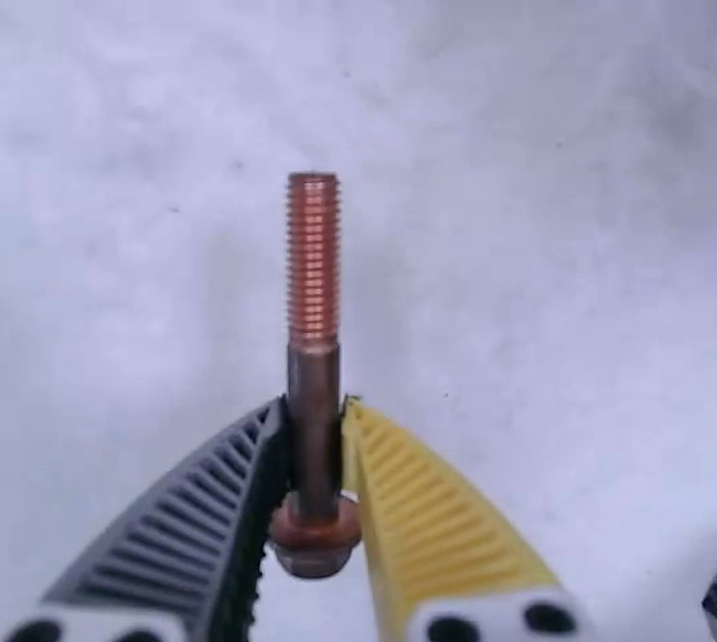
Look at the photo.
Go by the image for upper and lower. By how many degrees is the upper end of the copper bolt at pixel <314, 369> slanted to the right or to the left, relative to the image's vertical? 0 degrees
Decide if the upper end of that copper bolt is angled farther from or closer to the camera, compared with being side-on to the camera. closer
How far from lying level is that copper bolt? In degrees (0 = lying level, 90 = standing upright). 9 degrees
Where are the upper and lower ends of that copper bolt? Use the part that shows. <313, 173> and <314, 577>
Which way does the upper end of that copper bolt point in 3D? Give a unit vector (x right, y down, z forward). (0.02, -0.96, -0.28)
